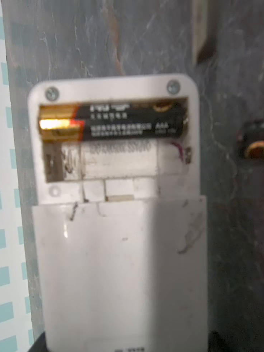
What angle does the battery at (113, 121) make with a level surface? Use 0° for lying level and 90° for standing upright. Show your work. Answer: Ends: left (38, 126); right (187, 116)
Axis, right to left (right, down, forward): x=-1.00, y=0.06, z=-0.04
Up: x=-0.81, y=0.04, z=-0.59
Result: 56°
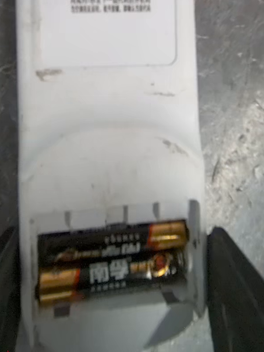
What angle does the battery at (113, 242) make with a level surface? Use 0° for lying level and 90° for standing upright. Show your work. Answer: Ends: left (38, 251); right (188, 233)
Axis, right to left (right, down, forward): x=-0.97, y=0.08, z=-0.24
Up: x=0.25, y=0.25, z=-0.94
Result: 0°
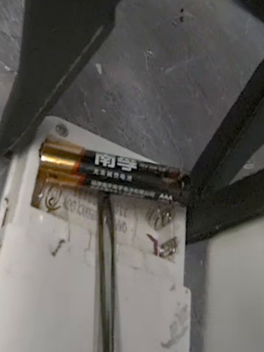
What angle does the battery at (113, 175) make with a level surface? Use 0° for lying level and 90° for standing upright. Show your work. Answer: Ends: left (38, 159); right (188, 191)
Axis, right to left (right, down, forward): x=-0.90, y=-0.18, z=-0.40
Up: x=0.52, y=-0.39, z=-0.76
Result: 6°
